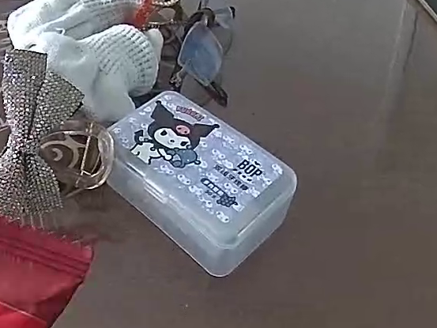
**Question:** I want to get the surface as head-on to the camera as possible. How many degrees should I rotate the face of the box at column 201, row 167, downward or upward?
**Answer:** Turn it 43 degrees downward.

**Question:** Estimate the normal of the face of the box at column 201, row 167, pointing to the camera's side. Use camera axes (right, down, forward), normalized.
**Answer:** x=0.10, y=-0.69, z=-0.72

